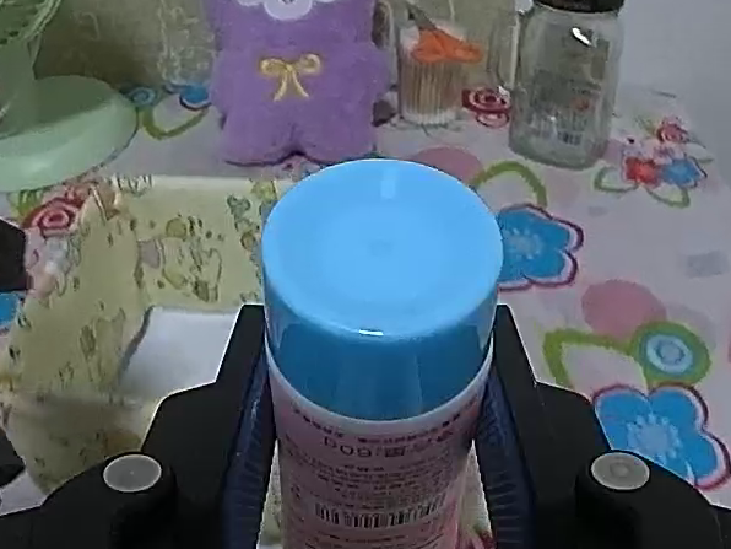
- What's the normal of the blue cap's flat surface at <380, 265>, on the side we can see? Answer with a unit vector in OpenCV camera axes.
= [0.01, -0.53, -0.85]
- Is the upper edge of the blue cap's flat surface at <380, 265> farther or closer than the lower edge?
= farther
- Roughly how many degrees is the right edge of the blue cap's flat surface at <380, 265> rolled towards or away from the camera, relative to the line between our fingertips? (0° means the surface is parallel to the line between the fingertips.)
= 1 deg away
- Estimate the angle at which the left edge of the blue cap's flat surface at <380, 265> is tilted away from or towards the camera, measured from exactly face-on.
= 1 deg towards
